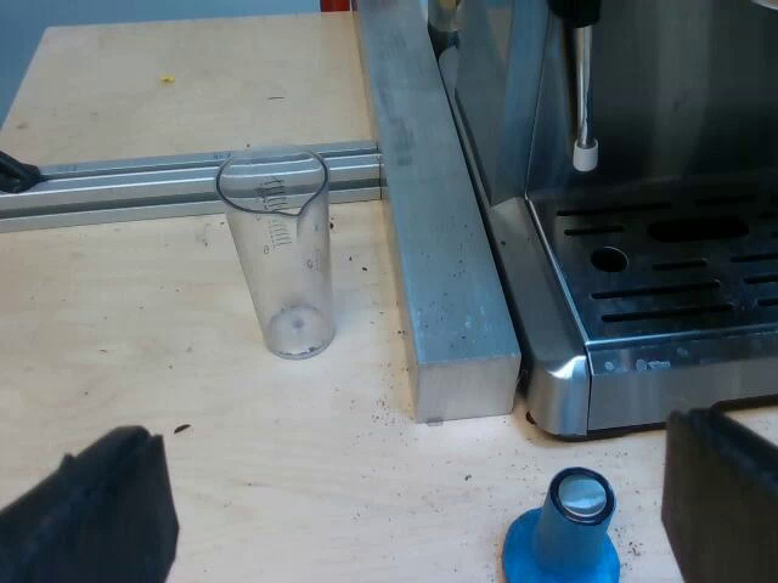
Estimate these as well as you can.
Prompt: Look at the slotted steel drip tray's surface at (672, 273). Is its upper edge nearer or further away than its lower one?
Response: Further away

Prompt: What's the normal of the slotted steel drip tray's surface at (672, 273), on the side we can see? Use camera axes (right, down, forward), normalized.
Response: (-0.01, -0.69, -0.73)

